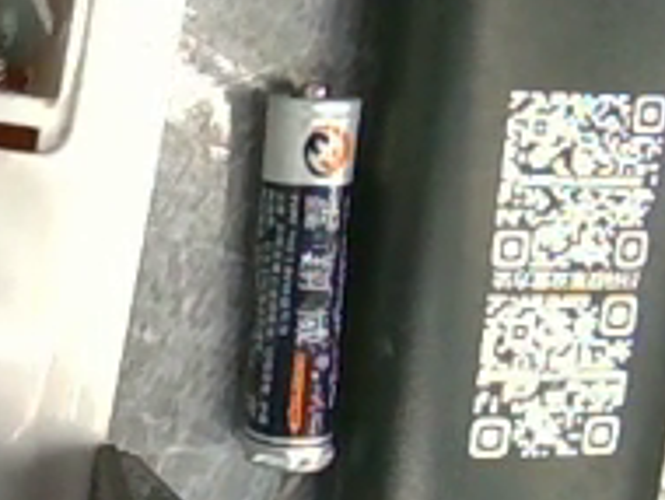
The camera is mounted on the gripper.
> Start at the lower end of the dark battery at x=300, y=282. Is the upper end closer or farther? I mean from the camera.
closer
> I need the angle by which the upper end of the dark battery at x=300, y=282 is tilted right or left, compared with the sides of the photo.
5° right
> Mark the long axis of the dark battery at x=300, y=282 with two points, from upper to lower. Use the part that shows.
x=315, y=92 and x=284, y=470
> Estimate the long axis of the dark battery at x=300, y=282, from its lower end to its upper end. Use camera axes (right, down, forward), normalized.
[0.08, -0.98, -0.16]
